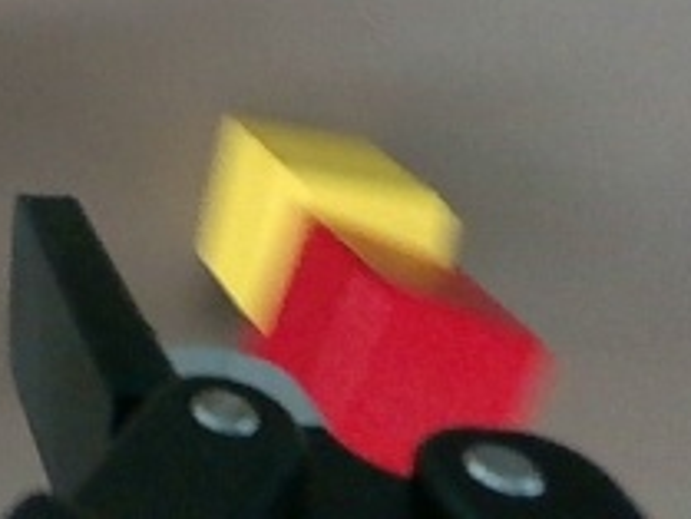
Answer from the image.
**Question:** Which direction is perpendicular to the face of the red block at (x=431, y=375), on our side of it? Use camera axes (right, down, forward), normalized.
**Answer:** (0.21, 0.43, -0.88)

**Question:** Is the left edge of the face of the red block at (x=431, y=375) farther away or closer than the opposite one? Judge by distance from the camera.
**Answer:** Closer.

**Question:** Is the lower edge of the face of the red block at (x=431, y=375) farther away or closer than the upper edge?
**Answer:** Farther away.

